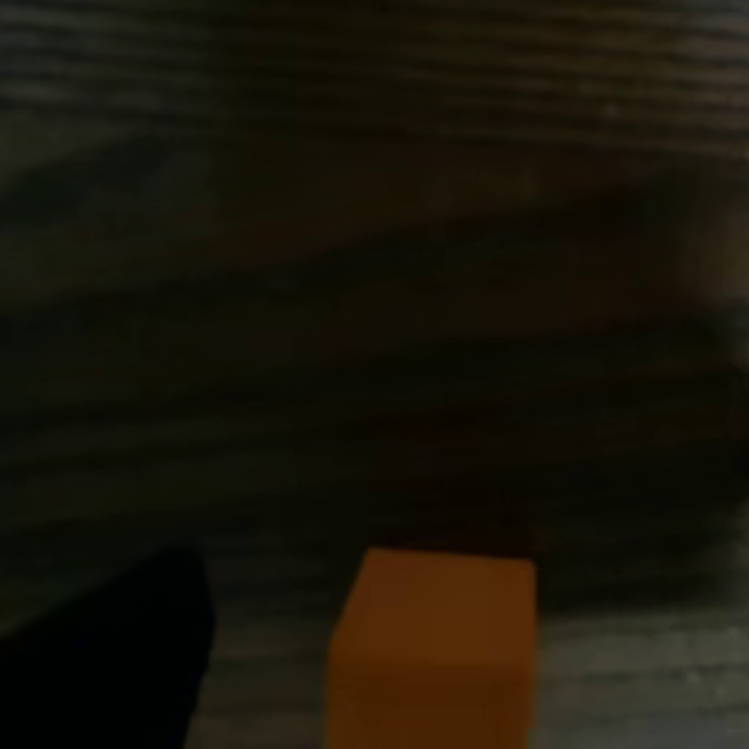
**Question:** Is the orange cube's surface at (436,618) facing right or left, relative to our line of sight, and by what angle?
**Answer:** 2° right.

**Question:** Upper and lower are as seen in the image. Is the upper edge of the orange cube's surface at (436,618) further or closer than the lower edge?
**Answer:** Further.

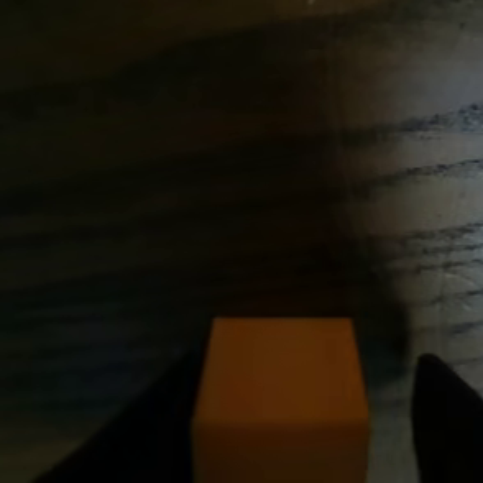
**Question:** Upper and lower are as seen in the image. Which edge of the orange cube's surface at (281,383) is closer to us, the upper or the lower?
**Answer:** Lower.

